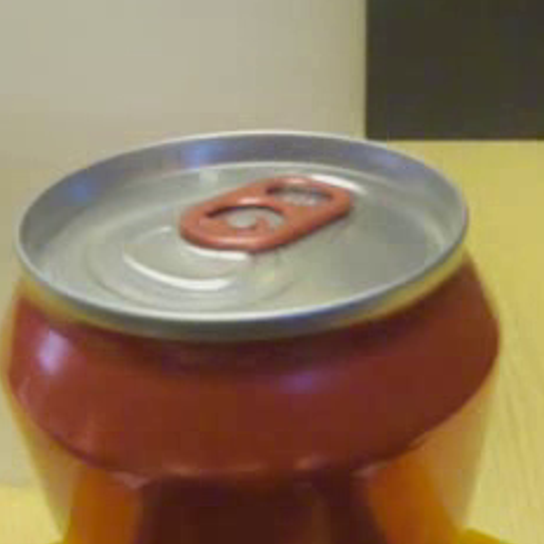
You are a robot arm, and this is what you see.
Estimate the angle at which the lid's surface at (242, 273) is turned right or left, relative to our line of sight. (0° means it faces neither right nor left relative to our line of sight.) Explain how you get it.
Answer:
Normal (right, down, forward): (-0.05, -0.79, -0.61)
Result: Left by 7 degrees
